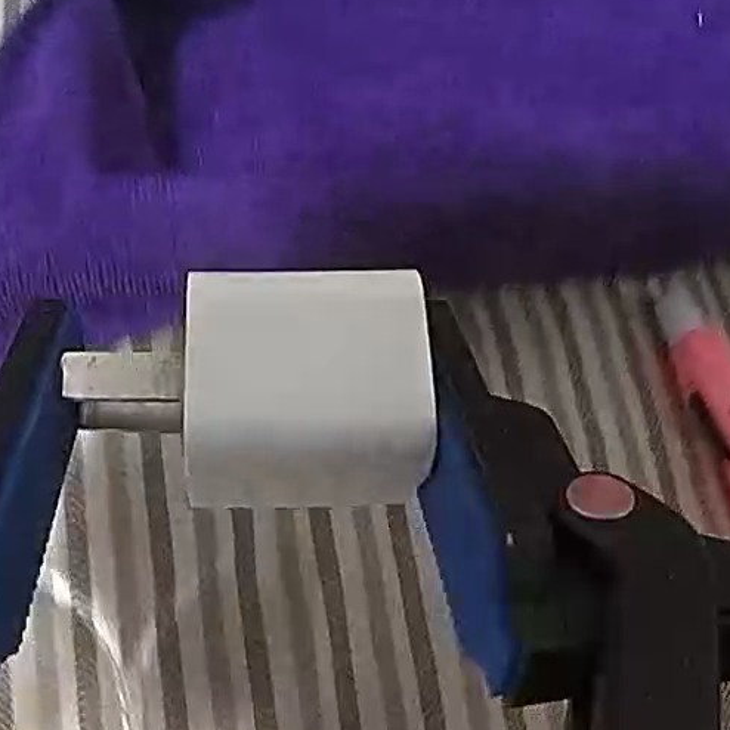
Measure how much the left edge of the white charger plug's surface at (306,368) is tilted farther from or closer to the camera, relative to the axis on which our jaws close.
0°
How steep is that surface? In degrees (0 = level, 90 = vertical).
5°
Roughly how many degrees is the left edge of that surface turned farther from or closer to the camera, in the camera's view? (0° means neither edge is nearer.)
closer to the camera by 5°
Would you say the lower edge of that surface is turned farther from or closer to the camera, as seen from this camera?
closer to the camera
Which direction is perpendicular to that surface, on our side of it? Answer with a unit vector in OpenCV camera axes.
x=0.13, y=-0.40, z=-0.91
